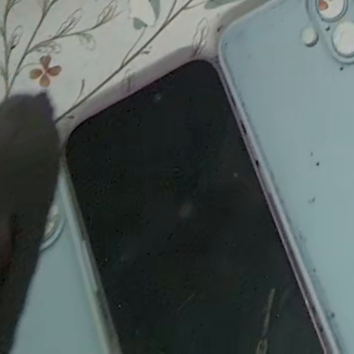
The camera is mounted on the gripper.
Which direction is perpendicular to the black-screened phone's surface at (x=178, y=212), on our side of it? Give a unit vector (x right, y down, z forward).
x=-0.08, y=0.04, z=-1.00
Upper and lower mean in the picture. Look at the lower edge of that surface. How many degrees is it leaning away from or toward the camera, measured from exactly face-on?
4° away from the camera
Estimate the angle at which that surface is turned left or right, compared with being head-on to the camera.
4° left
